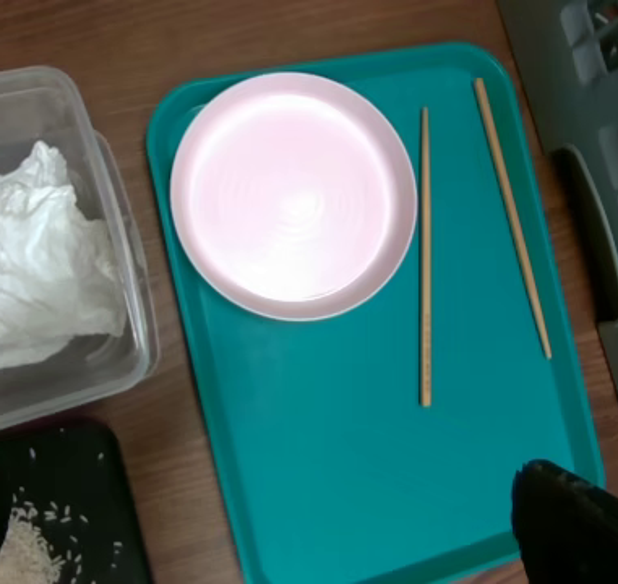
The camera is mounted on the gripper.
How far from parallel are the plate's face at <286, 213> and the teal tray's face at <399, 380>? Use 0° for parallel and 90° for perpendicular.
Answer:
0 degrees.
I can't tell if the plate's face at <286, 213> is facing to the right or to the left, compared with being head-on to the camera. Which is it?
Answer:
Right.
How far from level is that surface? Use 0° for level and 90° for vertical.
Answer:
1 degree.
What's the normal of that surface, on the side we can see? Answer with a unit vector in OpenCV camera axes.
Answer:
x=0.25, y=-0.06, z=-0.97
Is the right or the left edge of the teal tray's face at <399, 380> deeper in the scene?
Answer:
Right.
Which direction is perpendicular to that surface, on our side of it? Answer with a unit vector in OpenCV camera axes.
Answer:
x=0.25, y=-0.06, z=-0.97
